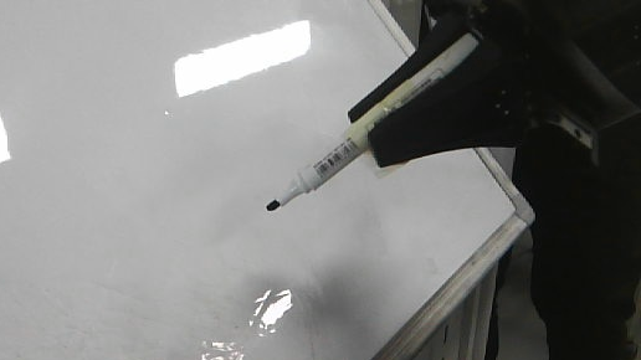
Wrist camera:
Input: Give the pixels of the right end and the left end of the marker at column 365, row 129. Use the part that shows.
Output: column 472, row 34 and column 271, row 213
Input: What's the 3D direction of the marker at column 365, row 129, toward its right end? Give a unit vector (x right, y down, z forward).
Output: (0.75, -0.66, -0.06)
